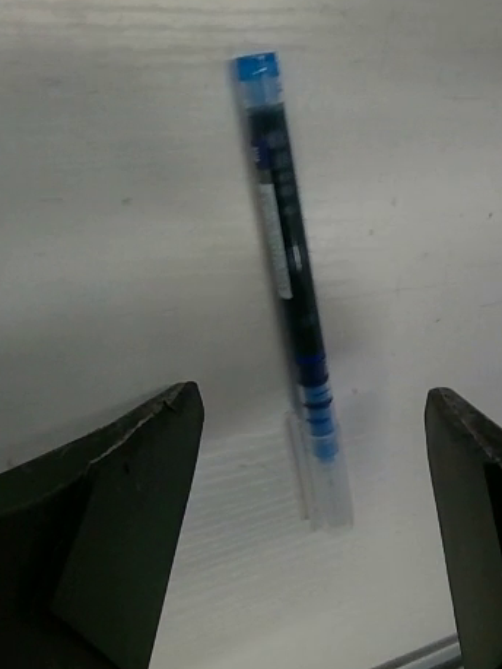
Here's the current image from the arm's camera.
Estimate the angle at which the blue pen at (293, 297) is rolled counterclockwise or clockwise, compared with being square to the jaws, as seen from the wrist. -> 7 degrees counterclockwise
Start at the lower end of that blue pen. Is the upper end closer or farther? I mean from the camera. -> closer
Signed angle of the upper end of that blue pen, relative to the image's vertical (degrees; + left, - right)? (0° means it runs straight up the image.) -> 9
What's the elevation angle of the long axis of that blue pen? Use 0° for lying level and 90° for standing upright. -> 1 degree
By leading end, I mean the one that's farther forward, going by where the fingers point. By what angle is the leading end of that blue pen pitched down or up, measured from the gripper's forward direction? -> 67 degrees up
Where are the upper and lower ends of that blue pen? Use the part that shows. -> (254, 53) and (331, 528)
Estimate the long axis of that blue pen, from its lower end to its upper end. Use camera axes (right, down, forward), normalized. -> x=-0.18, y=-0.88, z=-0.44
